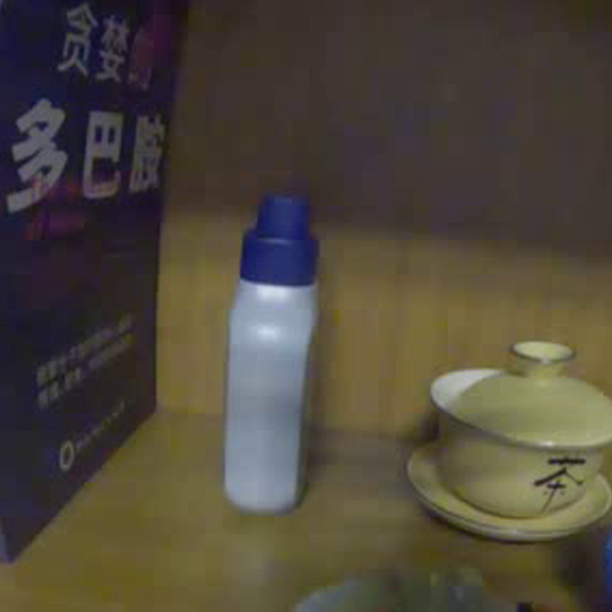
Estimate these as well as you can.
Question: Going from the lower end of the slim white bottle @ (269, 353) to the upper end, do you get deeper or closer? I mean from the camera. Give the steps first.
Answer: Ends: upper (285, 195); lower (261, 511)
Axis, lower to upper (right, down, forward): x=0.08, y=-0.99, z=-0.12
Result: closer

